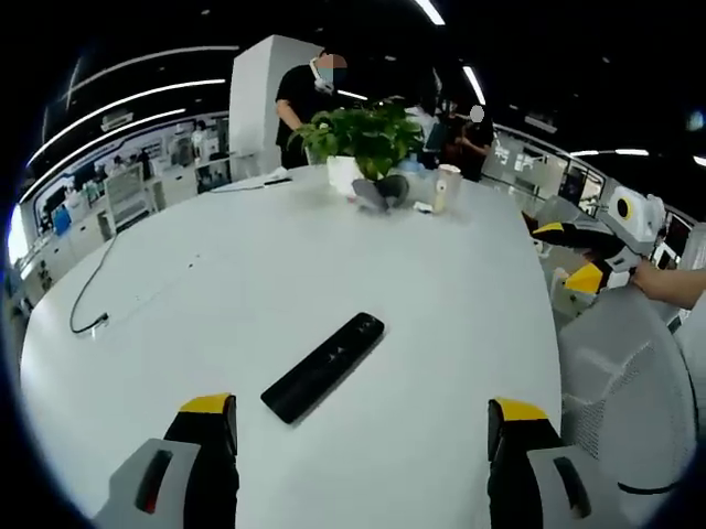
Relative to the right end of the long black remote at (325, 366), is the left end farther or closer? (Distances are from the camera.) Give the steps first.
Ends: left (274, 413); right (376, 317)
Axis, right to left (right, down, forward): x=-0.61, y=0.40, z=-0.68
Result: Closer
